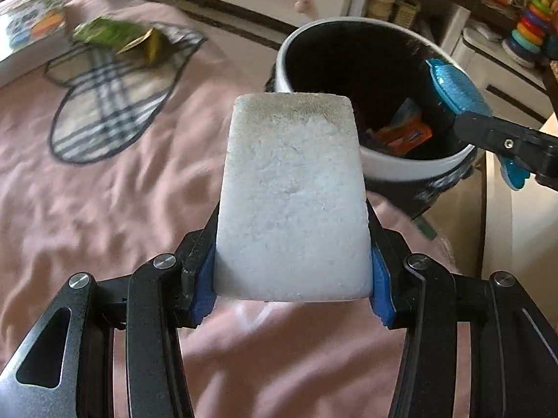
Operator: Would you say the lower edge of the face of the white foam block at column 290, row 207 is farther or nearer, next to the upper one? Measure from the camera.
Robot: Nearer.
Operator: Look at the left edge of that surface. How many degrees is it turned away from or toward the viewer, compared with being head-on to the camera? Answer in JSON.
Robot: {"direction": "away", "degrees": 3}
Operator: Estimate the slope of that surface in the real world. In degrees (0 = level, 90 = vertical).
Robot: 12 deg.
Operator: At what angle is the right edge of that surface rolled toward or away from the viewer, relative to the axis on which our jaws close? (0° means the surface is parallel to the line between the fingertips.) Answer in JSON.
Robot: {"direction": "toward", "degrees": 4}
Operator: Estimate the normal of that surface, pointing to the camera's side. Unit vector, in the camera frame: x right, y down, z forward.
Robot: (-0.08, -0.34, -0.94)
